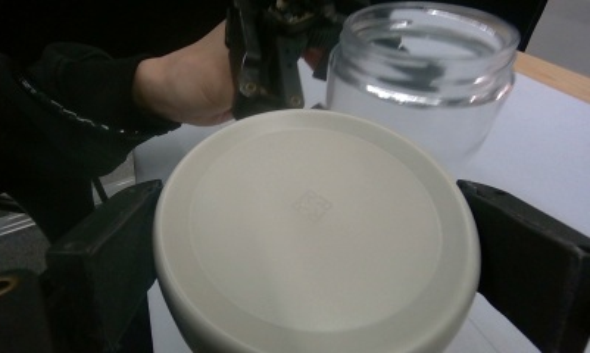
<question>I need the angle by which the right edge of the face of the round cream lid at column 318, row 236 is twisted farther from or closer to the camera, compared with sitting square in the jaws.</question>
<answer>Farther from the camera by 1°</answer>
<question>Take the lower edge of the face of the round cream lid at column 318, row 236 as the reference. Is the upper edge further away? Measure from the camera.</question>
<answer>Yep</answer>
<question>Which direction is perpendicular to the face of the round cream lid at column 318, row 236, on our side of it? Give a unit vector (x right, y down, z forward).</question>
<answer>(0.06, -0.62, -0.78)</answer>
